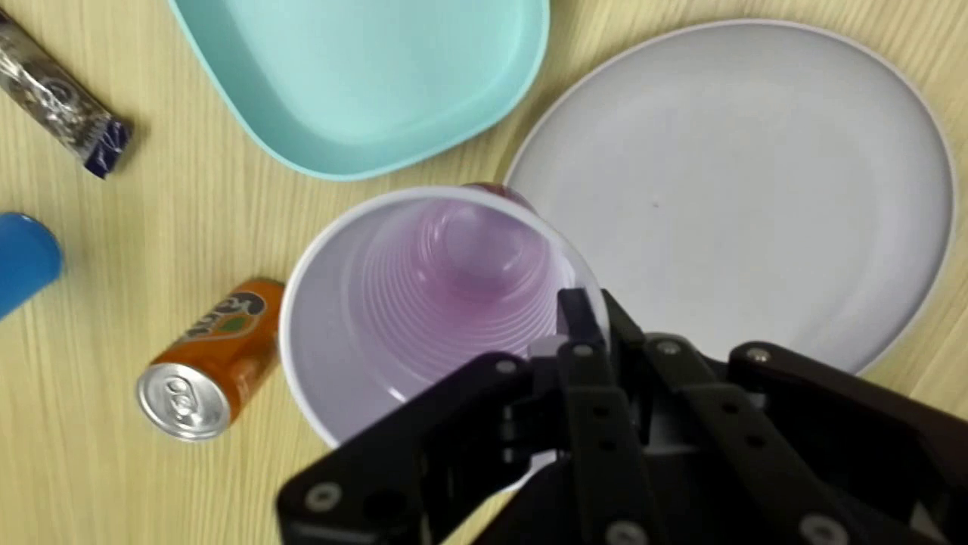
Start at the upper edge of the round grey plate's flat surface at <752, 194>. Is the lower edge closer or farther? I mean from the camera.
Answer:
Farther
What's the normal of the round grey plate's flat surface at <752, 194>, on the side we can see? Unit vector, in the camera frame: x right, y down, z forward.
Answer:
x=-0.12, y=0.41, z=-0.91
